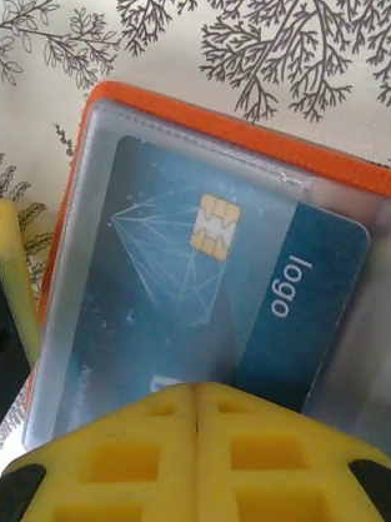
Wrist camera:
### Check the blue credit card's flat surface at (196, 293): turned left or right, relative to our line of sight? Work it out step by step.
Normal (right, down, forward): (-0.51, 0.19, -0.84)
Result: left

